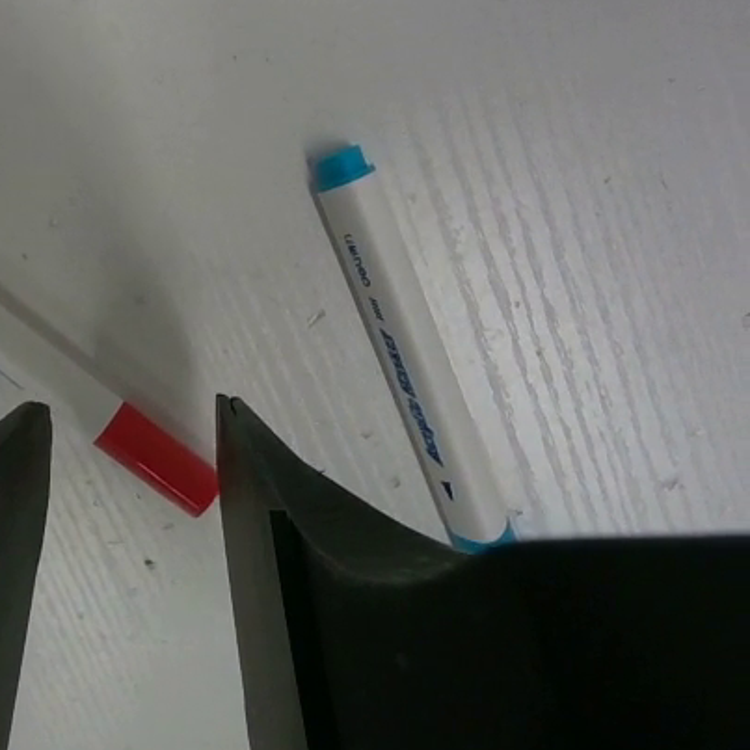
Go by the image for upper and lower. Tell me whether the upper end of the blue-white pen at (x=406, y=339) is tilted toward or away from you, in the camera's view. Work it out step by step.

Ends: upper (x=329, y=143); lower (x=487, y=549)
Axis, lower to upper (right, down, forward): [-0.33, -0.88, -0.33]
Result: toward me

